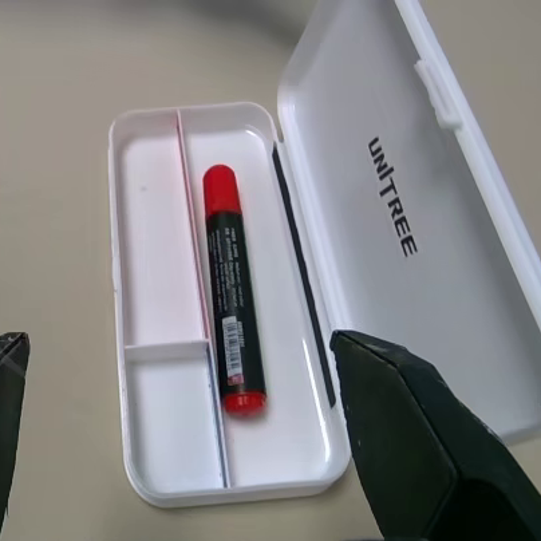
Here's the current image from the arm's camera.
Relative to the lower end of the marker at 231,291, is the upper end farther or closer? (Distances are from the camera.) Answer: farther
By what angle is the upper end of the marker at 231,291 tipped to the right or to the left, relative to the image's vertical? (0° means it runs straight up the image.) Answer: left by 5 deg
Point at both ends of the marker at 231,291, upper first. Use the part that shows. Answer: 220,164 and 242,415
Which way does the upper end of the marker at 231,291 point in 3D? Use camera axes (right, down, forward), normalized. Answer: x=-0.11, y=-0.85, z=0.51
